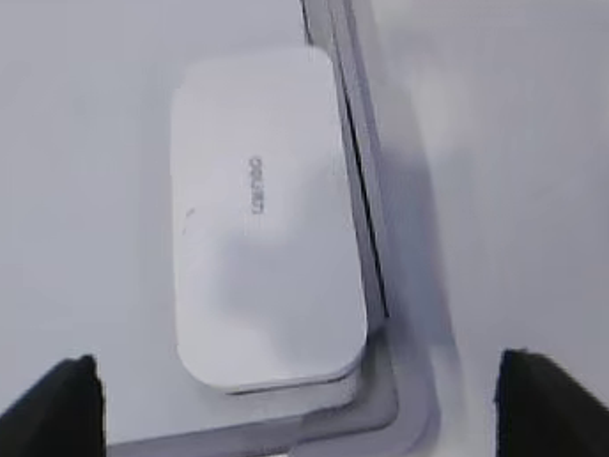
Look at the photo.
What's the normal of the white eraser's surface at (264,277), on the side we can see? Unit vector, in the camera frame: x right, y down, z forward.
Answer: (-0.10, -0.46, -0.88)
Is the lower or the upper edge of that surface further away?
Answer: upper
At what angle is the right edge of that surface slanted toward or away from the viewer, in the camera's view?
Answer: toward by 9°
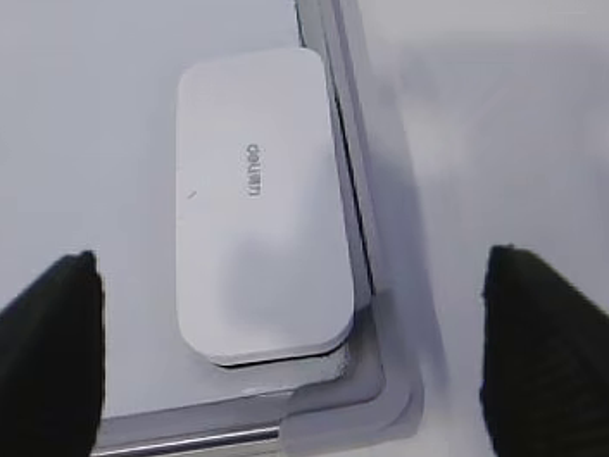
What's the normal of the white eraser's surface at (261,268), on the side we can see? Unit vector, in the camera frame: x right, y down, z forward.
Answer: (-0.09, -0.48, -0.87)
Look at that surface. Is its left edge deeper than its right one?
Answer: yes
